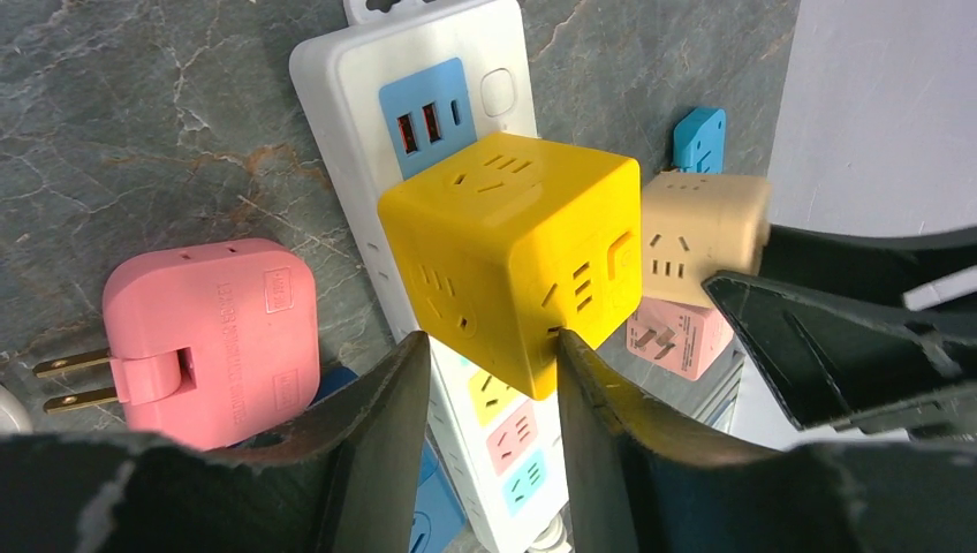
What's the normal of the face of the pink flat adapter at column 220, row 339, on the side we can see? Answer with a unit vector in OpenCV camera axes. (0.66, 0.31, -0.68)
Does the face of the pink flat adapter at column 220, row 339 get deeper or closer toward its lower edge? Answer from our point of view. Deeper
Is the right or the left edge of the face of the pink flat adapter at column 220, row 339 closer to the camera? The left edge
